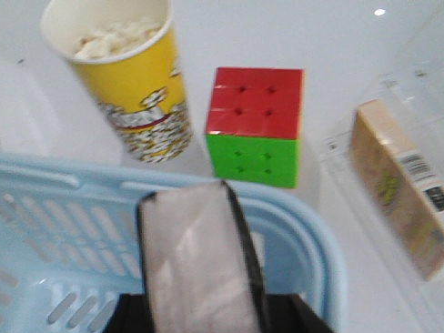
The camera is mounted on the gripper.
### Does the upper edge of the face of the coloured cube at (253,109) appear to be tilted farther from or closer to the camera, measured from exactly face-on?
Farther.

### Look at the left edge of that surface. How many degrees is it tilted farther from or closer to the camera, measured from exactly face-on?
2 deg farther.

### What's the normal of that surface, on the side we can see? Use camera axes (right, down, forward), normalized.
(-0.08, -0.56, -0.82)

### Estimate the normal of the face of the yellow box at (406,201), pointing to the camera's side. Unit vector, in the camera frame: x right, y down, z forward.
(-0.93, 0.35, -0.12)

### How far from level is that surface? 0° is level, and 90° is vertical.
90 deg.

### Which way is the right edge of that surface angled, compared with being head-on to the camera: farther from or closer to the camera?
Closer.

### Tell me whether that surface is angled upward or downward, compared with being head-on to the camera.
Down.

